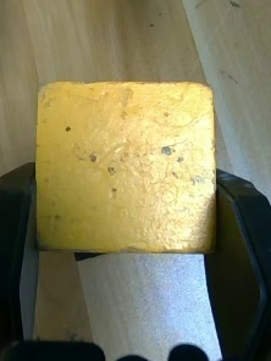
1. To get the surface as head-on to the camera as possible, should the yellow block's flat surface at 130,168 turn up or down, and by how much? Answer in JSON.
{"turn": "down", "degrees": 7}
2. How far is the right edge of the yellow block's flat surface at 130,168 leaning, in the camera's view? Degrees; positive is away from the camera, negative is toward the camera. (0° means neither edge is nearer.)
4
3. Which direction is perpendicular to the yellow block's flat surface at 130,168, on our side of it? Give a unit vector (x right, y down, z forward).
(0.09, -0.10, -0.99)
